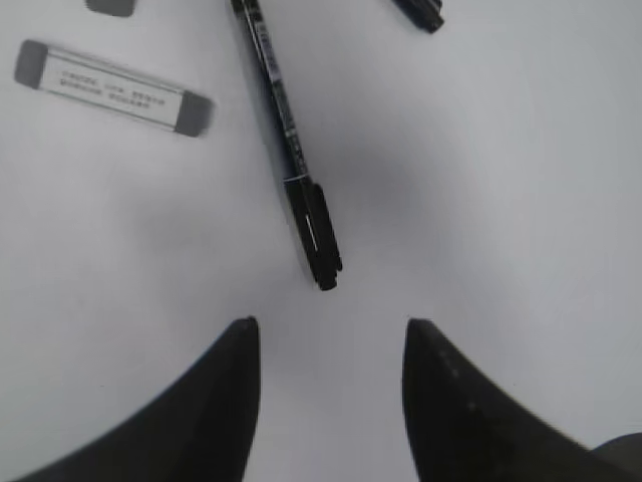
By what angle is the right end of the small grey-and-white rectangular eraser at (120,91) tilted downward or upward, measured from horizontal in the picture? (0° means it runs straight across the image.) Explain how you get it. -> Ends: right (208,121); left (19,56)
Result: Down by 19°.
